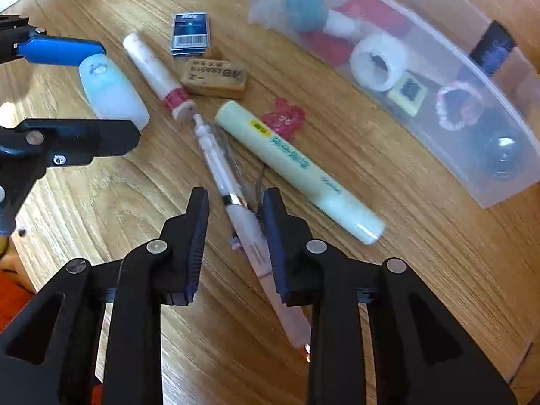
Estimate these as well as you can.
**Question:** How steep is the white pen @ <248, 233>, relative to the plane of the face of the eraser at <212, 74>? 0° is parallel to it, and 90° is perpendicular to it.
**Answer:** 2°

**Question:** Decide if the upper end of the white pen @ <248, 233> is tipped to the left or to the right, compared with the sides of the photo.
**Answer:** Left

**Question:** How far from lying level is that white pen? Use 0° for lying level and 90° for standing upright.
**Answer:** 2°

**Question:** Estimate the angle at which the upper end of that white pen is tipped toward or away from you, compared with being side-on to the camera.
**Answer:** 6° away

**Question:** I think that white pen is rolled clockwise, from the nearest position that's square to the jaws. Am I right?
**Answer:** No

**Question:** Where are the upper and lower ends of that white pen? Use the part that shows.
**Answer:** <197, 113> and <302, 348>

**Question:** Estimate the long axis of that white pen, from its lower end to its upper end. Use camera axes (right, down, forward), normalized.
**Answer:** [-0.43, -0.89, 0.15]

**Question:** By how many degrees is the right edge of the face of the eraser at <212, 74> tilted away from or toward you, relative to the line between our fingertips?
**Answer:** 3° away

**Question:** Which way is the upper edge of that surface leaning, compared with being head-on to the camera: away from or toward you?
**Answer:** Away

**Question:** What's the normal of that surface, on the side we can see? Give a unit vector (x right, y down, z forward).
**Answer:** [0.18, -0.29, -0.94]

